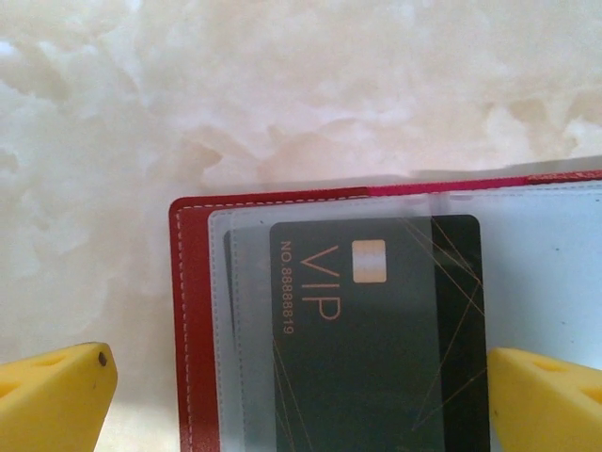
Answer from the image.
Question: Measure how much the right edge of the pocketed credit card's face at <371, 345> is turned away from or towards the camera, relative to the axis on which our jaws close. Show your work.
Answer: Normal (right, down, forward): (-0.13, -0.05, -0.99)
Line between the fingertips: (1.00, 0.01, 0.01)
Result: towards by 8°

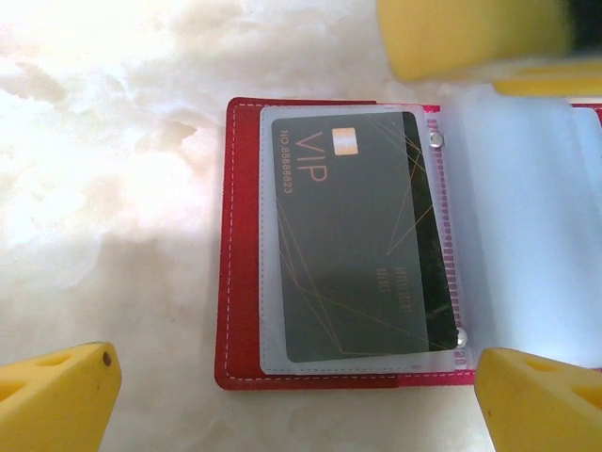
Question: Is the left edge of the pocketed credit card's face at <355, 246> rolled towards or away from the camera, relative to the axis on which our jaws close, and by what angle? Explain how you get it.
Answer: Normal (right, down, forward): (0.02, -0.29, -0.96)
Line between the fingertips: (1.00, 0.01, 0.01)
Result: towards by 1°

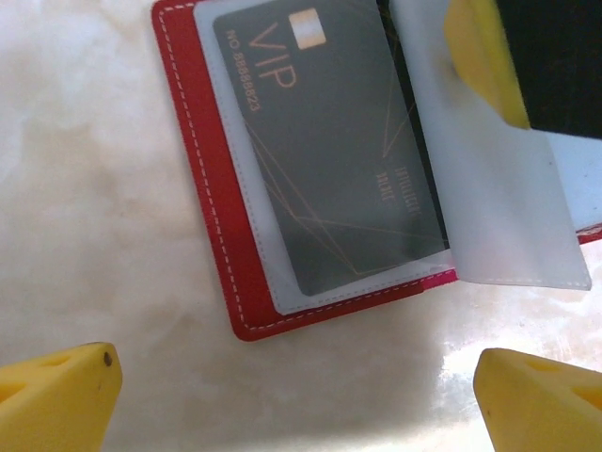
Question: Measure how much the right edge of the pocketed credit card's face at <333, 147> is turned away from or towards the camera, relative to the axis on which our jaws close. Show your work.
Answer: Normal (right, down, forward): (0.05, 0.02, -1.00)
Line between the fingertips: (1.00, 0.01, 0.01)
Result: away by 2°

